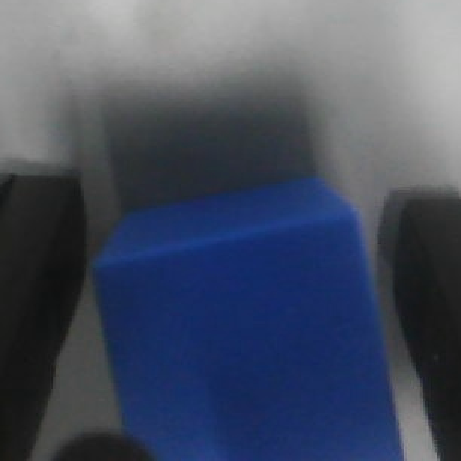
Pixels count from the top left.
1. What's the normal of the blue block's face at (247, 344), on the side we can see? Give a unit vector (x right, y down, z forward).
x=0.03, y=0.17, z=-0.99
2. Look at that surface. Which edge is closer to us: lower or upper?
the upper edge
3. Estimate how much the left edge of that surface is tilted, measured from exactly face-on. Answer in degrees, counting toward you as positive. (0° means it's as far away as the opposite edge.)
3
